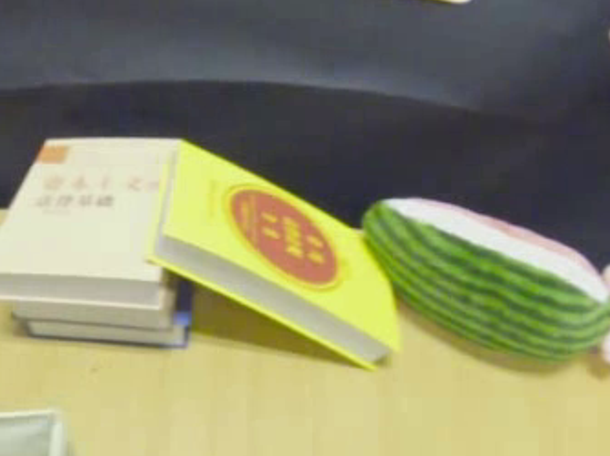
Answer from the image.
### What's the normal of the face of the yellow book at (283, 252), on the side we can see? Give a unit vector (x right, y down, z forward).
x=0.60, y=-0.65, z=-0.46

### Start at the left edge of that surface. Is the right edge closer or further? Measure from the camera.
Further

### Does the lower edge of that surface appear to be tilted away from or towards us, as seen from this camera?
Towards

